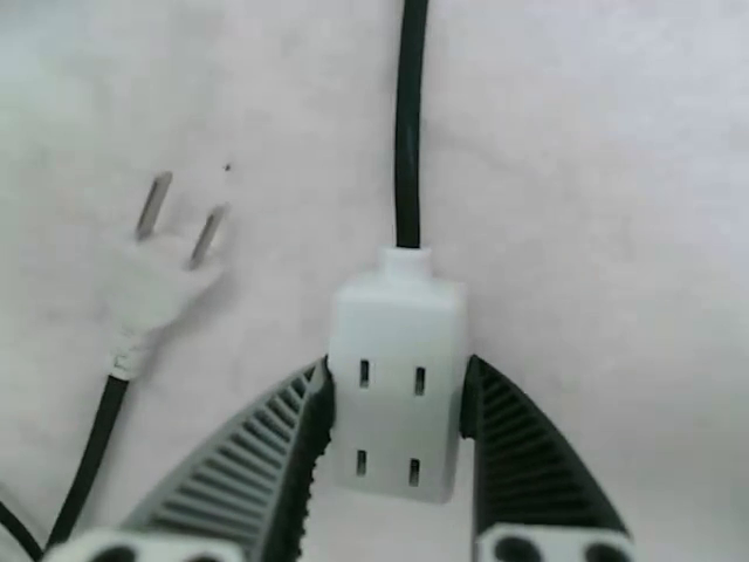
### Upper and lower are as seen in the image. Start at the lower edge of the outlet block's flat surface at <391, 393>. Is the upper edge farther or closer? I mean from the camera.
Closer.

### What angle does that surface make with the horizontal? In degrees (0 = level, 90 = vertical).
15 deg.

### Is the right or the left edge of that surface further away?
Left.

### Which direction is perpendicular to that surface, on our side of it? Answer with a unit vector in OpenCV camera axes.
(-0.18, 0.18, -0.97)

